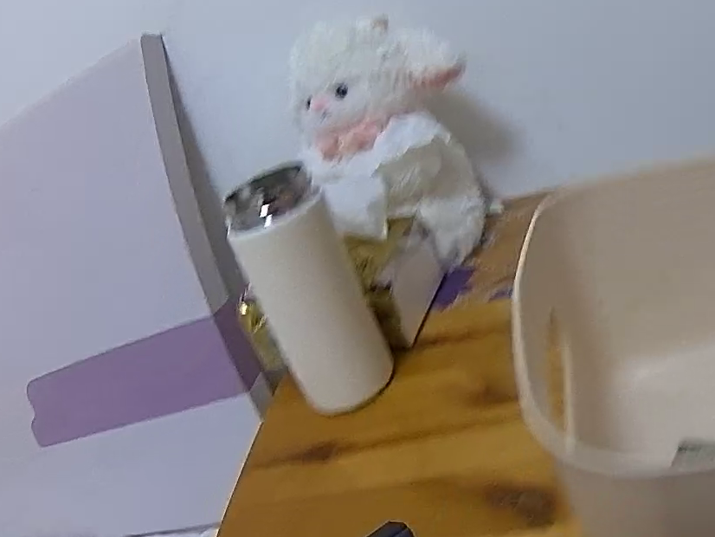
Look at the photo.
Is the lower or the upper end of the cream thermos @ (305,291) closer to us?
The upper end

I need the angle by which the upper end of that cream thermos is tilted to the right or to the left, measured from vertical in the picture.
To the left by 25°

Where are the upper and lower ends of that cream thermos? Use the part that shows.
(255,175) and (362,405)

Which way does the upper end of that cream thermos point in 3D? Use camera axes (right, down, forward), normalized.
x=-0.37, y=-0.85, z=-0.38

